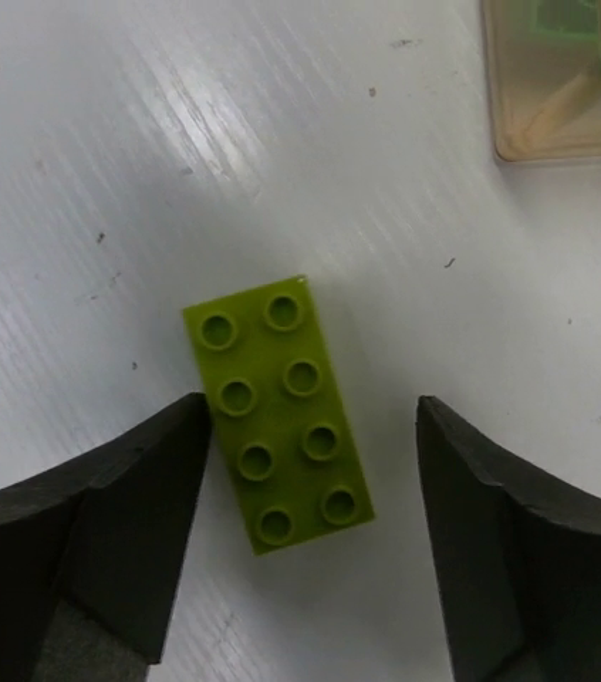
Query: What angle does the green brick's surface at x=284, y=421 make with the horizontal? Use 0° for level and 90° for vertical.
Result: 2 degrees
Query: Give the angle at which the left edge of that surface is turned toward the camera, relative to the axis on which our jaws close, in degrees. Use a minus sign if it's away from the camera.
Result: 3
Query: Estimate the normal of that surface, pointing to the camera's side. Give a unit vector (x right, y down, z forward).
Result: x=-0.02, y=0.02, z=-1.00
